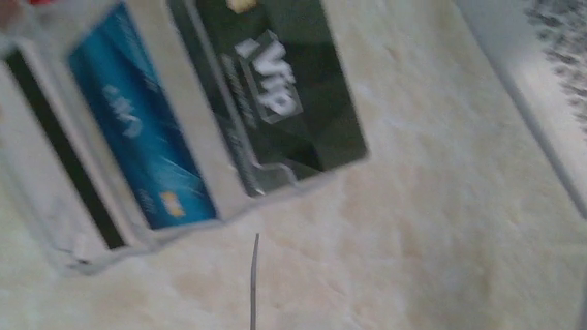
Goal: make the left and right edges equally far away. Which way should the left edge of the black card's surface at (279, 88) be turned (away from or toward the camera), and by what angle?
Turn it 7° toward the camera.
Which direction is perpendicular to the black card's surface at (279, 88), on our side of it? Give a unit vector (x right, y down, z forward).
(-0.08, 0.17, -0.98)
